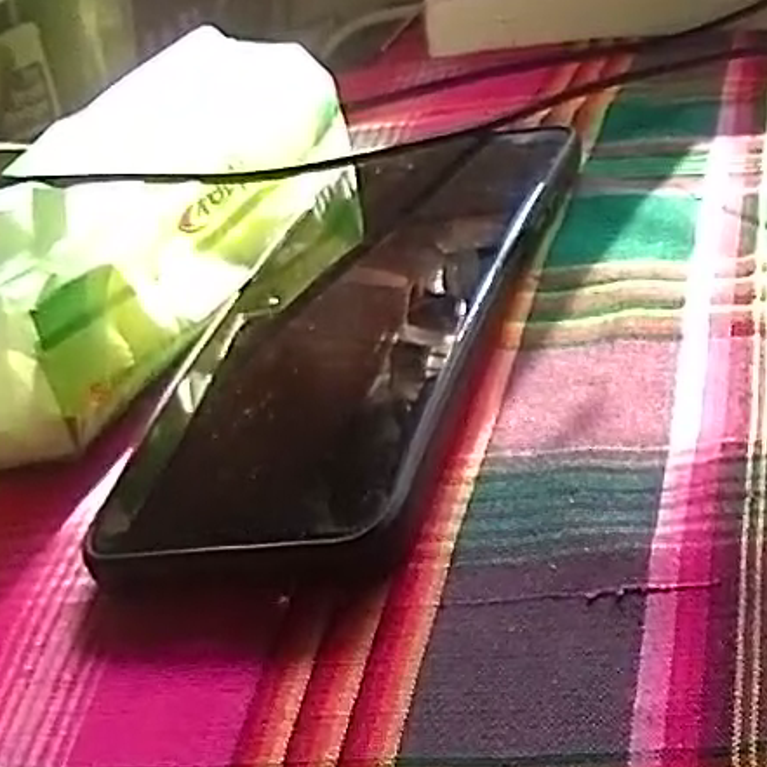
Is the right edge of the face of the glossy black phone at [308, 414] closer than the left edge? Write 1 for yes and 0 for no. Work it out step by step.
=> Normal (right, down, forward): [-0.27, -0.81, -0.52]
Result: 1
